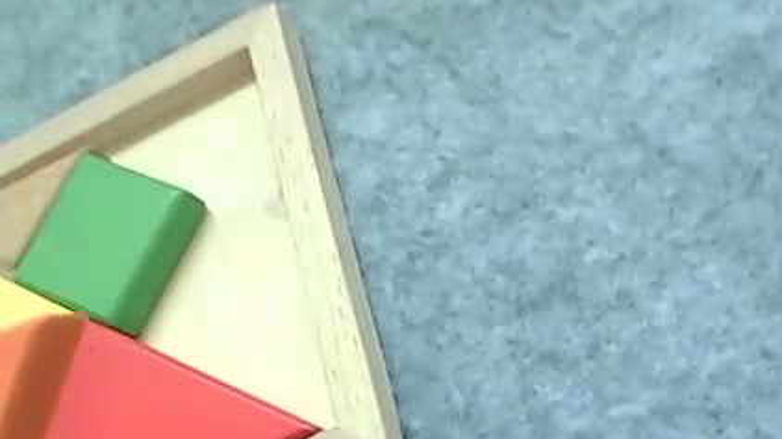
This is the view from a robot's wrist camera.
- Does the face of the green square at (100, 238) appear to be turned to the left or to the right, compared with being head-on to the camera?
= To the left
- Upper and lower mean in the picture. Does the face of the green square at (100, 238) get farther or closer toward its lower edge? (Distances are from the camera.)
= Closer
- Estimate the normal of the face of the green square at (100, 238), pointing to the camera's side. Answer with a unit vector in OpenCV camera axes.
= [-0.45, -0.45, -0.77]
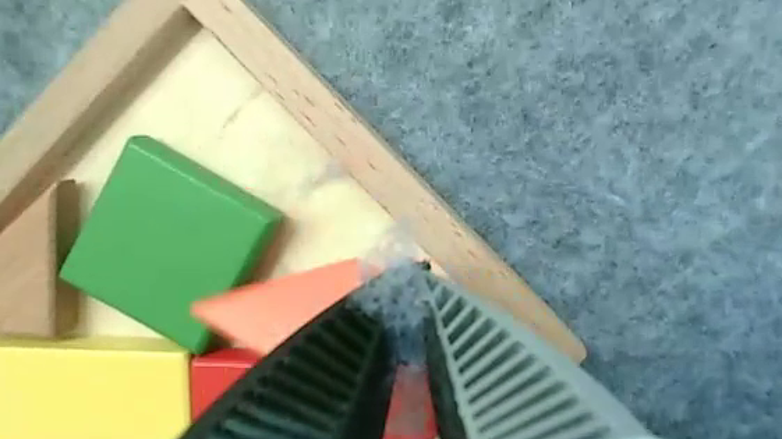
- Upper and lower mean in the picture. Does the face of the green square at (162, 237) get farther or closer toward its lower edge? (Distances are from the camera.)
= Farther
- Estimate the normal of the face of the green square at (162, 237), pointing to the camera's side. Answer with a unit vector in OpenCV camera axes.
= [-0.13, 0.14, -0.98]
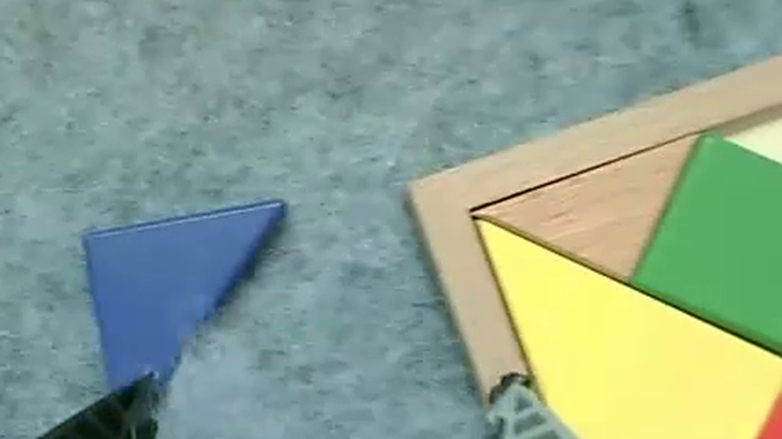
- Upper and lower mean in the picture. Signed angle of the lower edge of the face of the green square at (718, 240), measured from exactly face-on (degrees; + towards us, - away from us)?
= 2
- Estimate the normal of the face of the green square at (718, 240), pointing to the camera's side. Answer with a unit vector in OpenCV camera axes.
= [0.06, -0.07, -1.00]
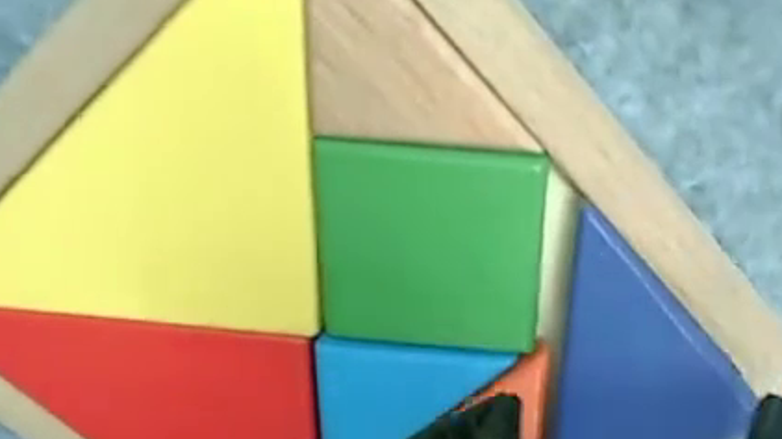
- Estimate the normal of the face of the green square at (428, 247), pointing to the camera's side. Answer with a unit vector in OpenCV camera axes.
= [-0.23, 0.42, -0.88]
